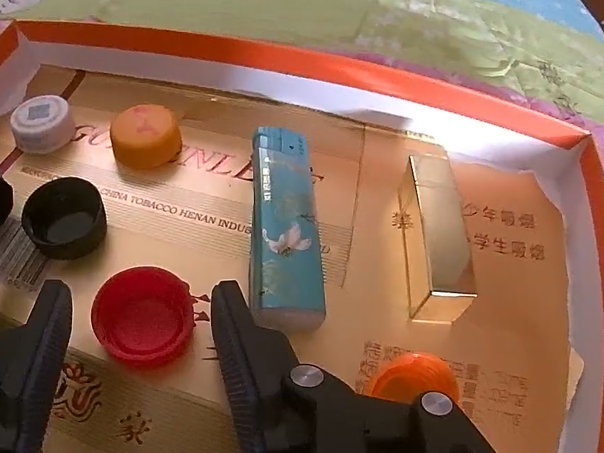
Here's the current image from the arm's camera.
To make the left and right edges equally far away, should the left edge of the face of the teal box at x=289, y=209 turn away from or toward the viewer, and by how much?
turn it away from the viewer by 8°

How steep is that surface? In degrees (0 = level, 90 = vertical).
4°

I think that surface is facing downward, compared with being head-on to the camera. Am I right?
no

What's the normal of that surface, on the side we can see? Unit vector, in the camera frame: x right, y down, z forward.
(0.14, -0.60, -0.78)

